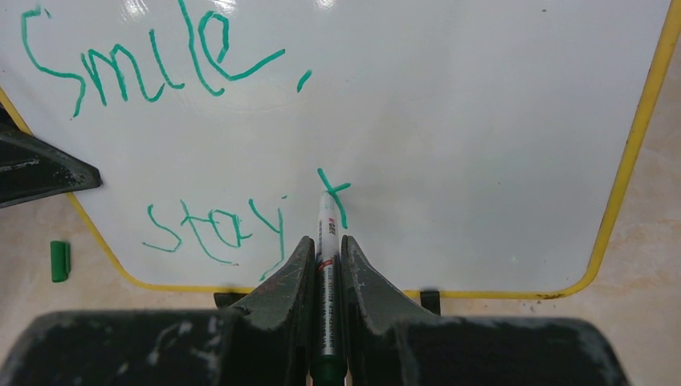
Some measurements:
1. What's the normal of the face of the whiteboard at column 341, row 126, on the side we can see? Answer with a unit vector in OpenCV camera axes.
[-0.10, 0.55, -0.83]
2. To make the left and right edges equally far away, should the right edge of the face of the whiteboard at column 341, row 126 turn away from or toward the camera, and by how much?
Turn it 6° away from the camera
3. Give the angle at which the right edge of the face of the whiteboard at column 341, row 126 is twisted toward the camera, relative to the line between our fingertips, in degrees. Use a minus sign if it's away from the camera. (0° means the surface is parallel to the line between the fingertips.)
6
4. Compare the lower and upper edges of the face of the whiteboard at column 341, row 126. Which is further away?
The lower edge
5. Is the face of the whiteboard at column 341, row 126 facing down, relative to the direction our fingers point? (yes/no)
No
